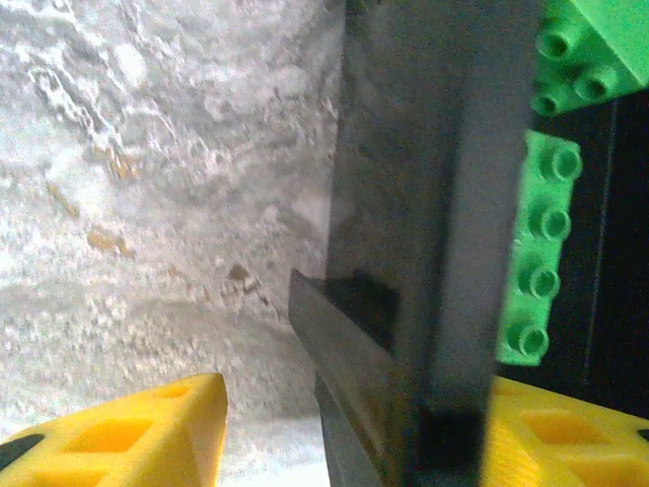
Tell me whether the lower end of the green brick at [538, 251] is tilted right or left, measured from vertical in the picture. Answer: Left
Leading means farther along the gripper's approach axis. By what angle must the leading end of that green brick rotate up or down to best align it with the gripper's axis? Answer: Turn it down by 67 deg
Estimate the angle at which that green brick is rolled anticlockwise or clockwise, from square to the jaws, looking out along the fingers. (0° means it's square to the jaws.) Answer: Clockwise by 9 deg
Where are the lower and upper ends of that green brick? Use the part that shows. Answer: [518, 366] and [558, 131]
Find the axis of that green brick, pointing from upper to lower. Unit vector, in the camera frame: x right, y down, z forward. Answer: (-0.14, 0.99, 0.05)
